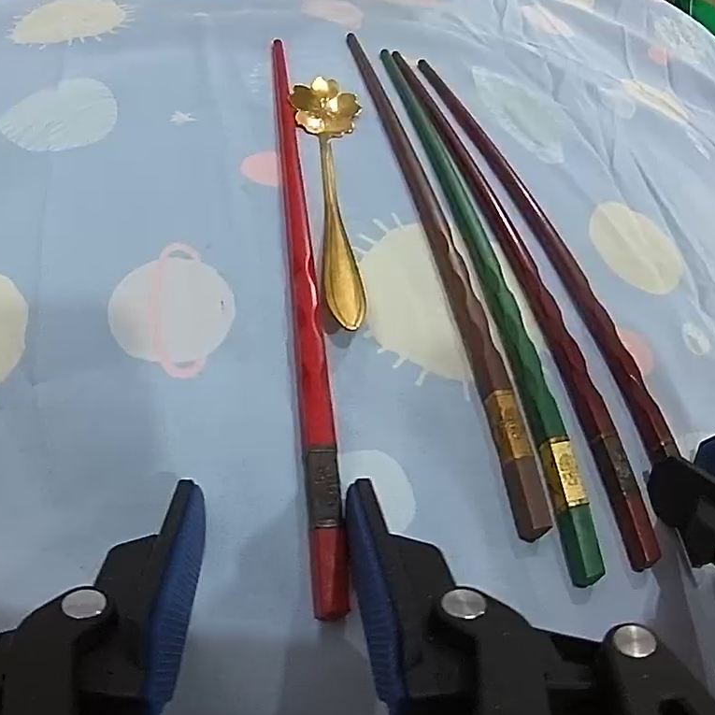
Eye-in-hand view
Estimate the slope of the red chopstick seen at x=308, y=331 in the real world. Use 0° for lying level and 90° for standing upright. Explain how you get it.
Ends: upper x=275, y=41; lower x=333, y=621
Axis, lower to upper (right, down, forward): x=-0.13, y=-0.84, z=0.52
Up: x=0.21, y=-0.53, z=-0.82
Result: 1 deg

